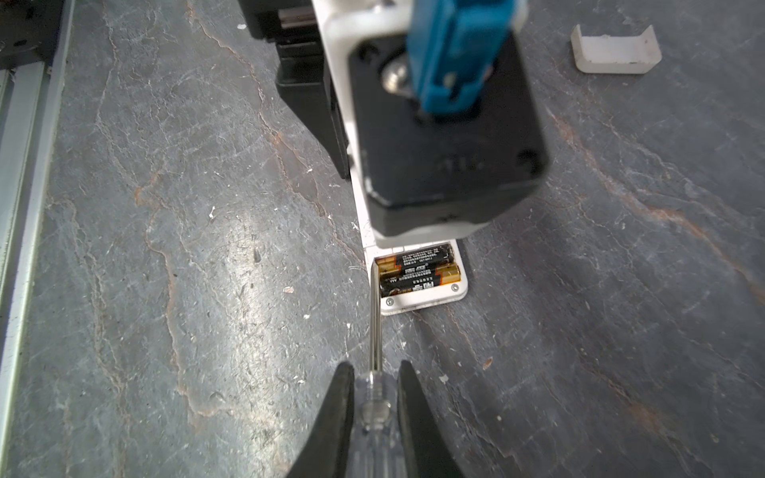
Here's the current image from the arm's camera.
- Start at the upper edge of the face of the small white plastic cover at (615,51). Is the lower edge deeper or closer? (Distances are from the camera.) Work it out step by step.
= Normal (right, down, forward): (-0.02, -0.41, -0.91)
Result: closer
